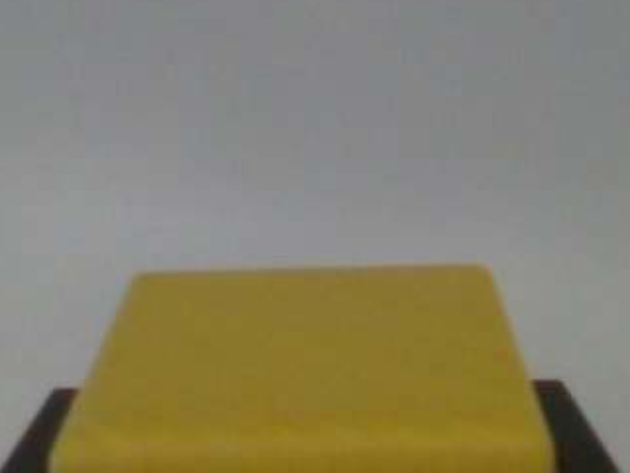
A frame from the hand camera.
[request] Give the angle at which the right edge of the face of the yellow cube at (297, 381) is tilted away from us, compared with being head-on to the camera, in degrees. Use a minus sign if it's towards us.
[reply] -2
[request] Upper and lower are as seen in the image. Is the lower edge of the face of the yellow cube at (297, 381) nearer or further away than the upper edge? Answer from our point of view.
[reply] nearer
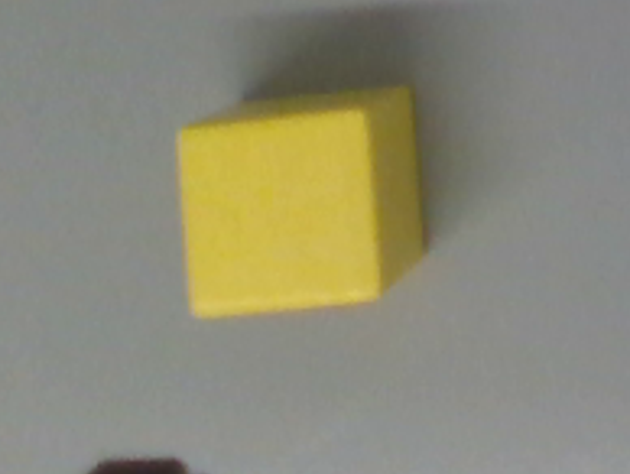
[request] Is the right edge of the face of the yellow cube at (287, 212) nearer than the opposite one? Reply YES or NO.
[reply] YES
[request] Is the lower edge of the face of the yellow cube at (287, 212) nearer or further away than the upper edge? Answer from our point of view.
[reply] further away
